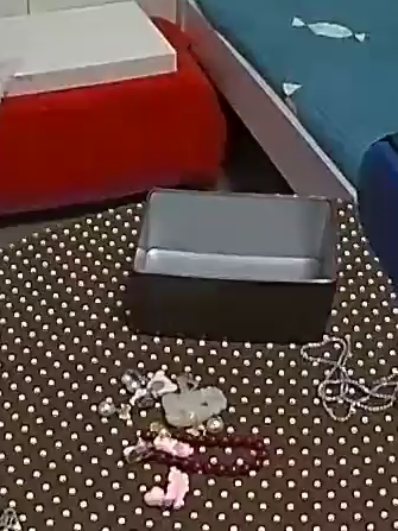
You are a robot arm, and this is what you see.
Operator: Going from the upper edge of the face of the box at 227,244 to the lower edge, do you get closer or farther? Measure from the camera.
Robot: Closer
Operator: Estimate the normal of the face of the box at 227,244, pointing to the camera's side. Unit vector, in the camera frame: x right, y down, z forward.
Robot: [0.04, -0.72, -0.69]
